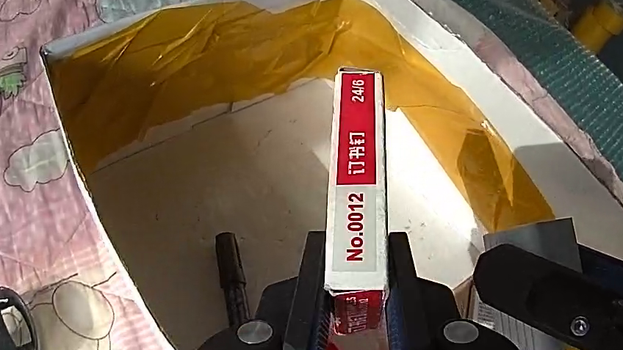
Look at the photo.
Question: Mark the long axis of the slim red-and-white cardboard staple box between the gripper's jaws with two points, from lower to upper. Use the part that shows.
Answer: (357,333) and (358,68)

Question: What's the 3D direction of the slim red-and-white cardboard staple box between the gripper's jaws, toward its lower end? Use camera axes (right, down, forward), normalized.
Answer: (-0.06, 0.86, -0.51)

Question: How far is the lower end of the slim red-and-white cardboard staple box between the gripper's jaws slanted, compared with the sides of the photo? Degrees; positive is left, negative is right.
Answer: 0

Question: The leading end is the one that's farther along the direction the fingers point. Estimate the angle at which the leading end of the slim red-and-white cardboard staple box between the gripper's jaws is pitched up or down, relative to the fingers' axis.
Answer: up by 38°

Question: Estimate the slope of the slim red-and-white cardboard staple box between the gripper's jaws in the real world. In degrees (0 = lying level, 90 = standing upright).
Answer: 2°

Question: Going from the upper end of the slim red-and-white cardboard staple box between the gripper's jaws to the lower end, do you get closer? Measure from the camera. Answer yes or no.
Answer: yes

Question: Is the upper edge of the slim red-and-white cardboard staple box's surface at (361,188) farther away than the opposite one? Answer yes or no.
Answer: yes

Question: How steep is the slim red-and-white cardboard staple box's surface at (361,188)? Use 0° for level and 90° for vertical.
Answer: 19°

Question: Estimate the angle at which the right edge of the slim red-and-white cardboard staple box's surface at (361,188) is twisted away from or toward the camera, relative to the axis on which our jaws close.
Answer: toward by 2°

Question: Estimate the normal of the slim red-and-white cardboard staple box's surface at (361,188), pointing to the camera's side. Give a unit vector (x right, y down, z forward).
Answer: (-0.11, -0.53, -0.84)

